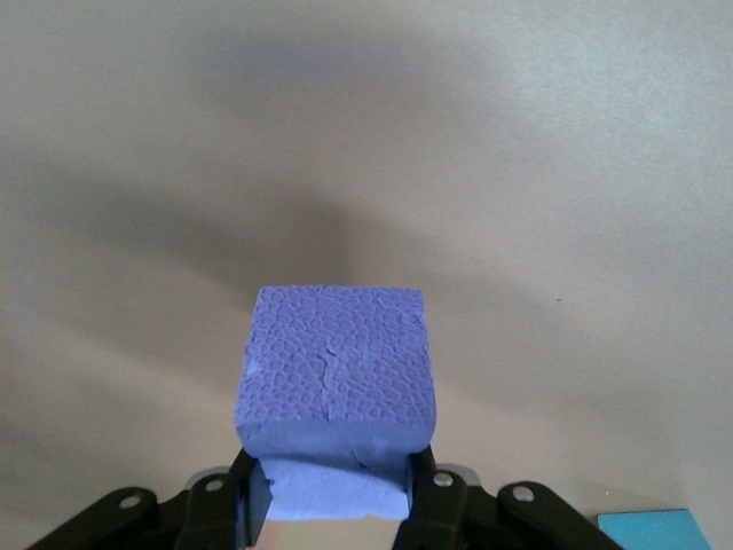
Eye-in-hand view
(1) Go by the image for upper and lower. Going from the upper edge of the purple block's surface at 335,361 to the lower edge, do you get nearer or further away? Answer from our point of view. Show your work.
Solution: Normal (right, down, forward): (0.00, -0.77, -0.64)
Result: nearer
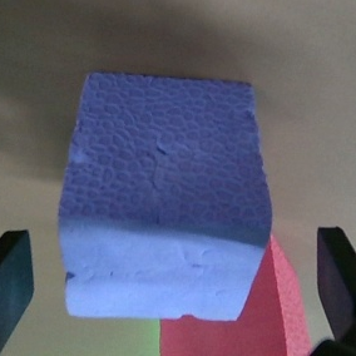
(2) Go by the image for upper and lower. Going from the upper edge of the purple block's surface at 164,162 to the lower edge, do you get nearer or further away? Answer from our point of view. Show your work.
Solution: Normal (right, down, forward): (0.08, -0.55, -0.83)
Result: nearer
